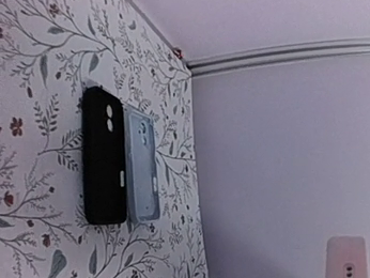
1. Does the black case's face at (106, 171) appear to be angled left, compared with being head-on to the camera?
no
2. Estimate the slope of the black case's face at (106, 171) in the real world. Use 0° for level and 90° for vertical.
2°
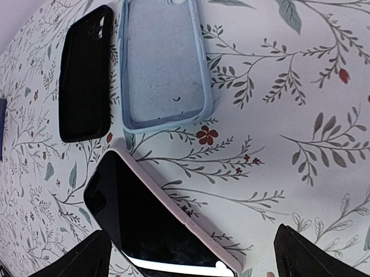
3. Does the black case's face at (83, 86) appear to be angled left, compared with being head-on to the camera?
yes
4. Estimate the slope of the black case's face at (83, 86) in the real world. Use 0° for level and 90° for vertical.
0°
